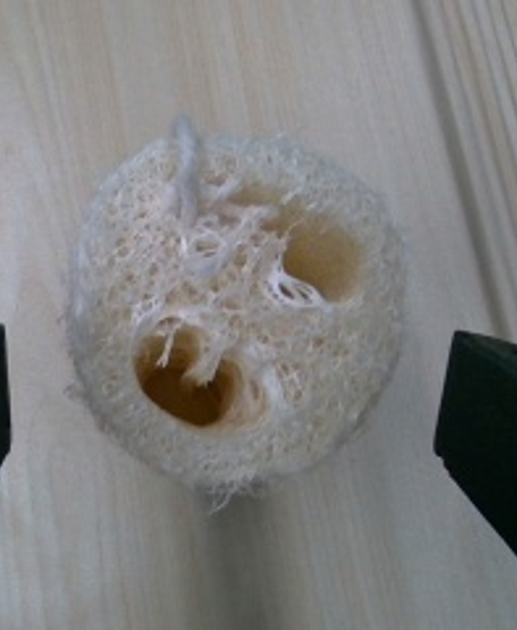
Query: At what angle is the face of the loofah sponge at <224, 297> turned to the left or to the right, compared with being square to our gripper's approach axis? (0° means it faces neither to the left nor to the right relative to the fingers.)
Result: 5 degrees right.
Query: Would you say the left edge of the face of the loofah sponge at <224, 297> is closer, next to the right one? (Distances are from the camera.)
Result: Yes.
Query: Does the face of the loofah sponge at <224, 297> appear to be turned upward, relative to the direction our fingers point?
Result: Yes.
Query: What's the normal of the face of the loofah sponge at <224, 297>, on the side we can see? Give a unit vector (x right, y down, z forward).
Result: x=0.24, y=0.01, z=-0.97
